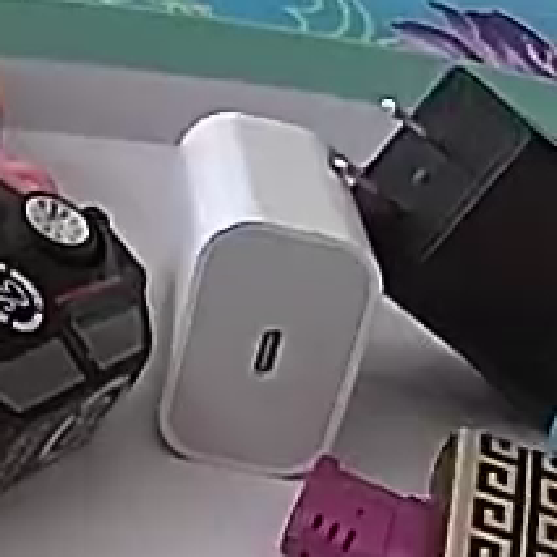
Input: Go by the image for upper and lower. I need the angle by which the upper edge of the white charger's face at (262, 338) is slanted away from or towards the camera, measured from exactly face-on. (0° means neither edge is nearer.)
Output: 28 degrees towards
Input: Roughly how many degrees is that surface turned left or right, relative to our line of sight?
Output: 4 degrees right
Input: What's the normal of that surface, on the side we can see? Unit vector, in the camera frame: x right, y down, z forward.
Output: (0.07, 0.44, -0.90)
